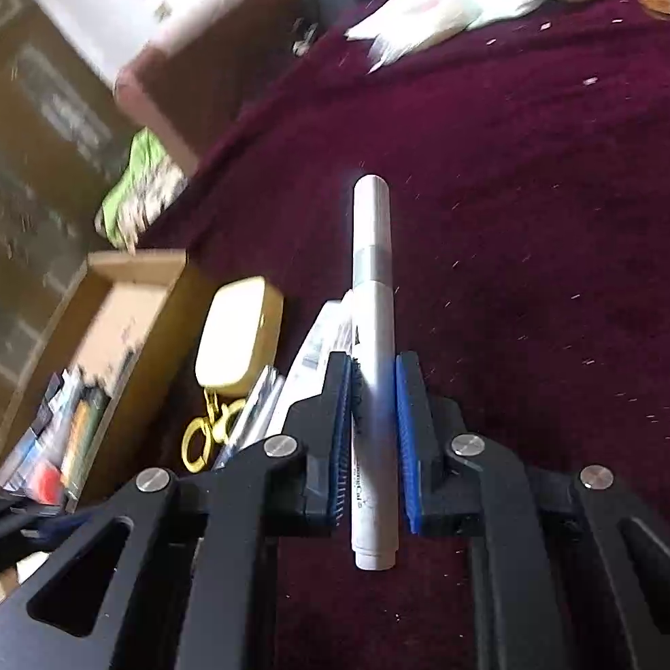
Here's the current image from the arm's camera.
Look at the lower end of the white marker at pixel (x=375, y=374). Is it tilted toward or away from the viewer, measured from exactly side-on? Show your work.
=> Ends: lower (x=379, y=571); upper (x=372, y=175)
Axis, upper to lower (right, down, forward): (-0.02, 0.94, -0.33)
Result: toward the viewer
